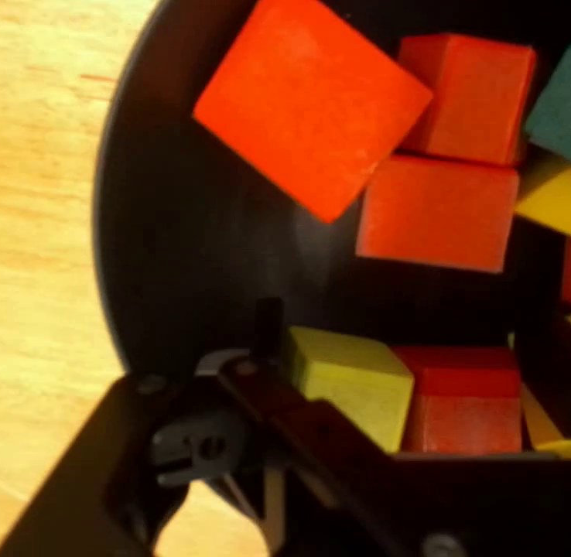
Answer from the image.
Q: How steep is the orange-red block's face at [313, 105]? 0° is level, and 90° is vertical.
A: 3 degrees
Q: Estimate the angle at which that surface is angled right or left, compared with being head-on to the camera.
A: left by 3 degrees
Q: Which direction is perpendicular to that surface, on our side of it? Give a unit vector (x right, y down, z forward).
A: [-0.11, 0.25, -0.96]
